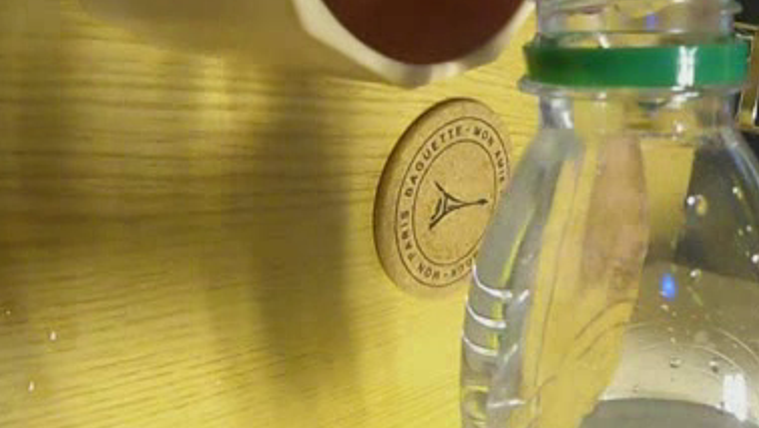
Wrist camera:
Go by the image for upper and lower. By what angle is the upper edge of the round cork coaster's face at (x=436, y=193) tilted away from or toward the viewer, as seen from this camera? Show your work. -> Normal (right, down, forward): x=0.68, y=0.11, z=-0.73
Result: Toward by 7°
